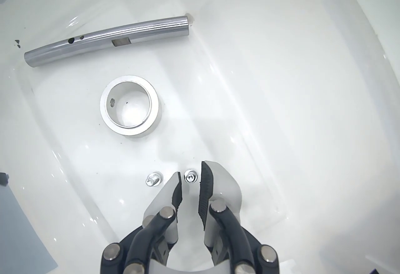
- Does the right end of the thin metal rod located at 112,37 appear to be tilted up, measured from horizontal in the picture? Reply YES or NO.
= YES
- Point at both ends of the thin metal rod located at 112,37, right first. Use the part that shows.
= 188,24 and 25,61
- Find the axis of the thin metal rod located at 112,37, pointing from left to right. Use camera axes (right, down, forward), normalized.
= (0.98, -0.17, 0.08)
